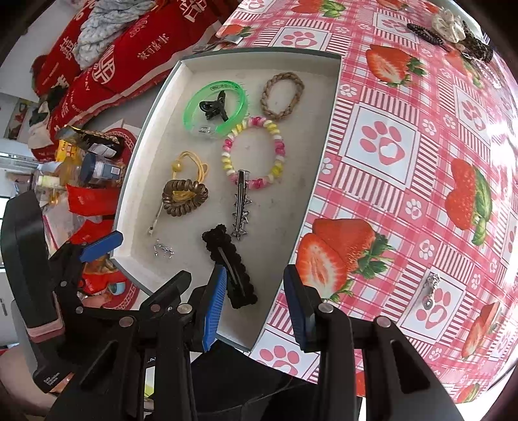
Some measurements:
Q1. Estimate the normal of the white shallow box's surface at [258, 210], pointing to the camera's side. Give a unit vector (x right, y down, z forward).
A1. (-0.30, -0.08, -0.95)

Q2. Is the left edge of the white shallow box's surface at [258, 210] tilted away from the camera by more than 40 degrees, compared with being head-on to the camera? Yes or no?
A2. No.

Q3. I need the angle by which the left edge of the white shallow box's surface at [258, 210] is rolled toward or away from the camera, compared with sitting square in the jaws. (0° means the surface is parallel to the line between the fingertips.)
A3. 19 degrees away.

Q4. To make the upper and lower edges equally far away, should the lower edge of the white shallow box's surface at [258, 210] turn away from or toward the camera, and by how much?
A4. Turn it 5 degrees away from the camera.

